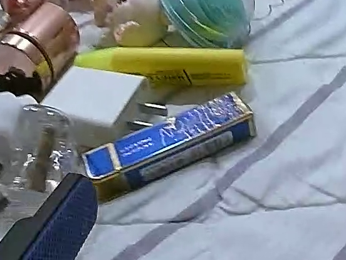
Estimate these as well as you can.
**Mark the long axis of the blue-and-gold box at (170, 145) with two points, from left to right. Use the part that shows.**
(90, 181) and (250, 107)

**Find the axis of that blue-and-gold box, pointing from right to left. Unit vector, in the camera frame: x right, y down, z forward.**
(-0.90, 0.42, -0.10)

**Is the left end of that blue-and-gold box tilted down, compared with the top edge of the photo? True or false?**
True

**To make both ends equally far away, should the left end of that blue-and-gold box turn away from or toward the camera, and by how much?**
Turn it 5 degrees away from the camera

